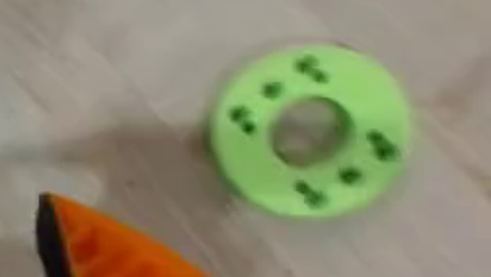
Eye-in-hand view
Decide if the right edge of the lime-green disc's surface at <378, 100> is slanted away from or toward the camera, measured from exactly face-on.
Away

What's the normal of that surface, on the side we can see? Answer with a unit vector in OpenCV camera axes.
(0.19, 0.03, -0.98)

